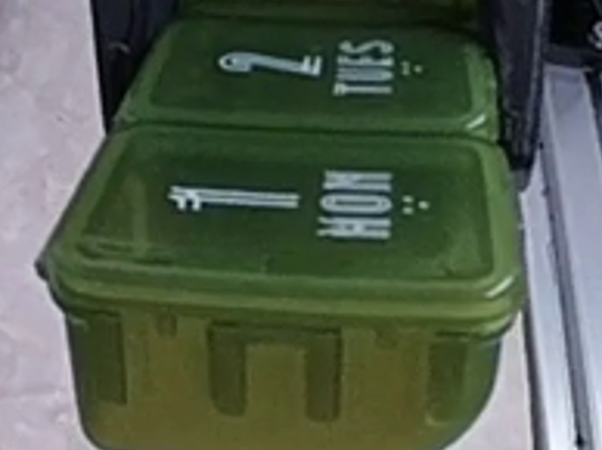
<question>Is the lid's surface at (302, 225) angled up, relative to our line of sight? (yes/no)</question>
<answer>Yes.</answer>
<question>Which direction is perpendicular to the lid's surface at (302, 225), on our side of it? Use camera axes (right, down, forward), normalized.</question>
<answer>[-0.02, -0.81, -0.59]</answer>
